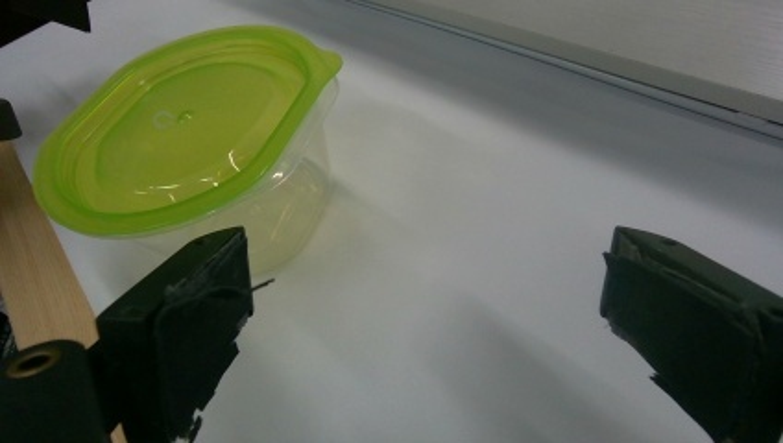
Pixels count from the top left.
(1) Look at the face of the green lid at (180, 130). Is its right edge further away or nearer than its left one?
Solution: Nearer.
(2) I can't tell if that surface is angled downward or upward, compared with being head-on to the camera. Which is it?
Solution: Upward.
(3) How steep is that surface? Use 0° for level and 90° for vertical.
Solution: 2°.
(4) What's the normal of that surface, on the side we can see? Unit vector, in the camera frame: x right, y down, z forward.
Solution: x=-0.17, y=-0.53, z=-0.83
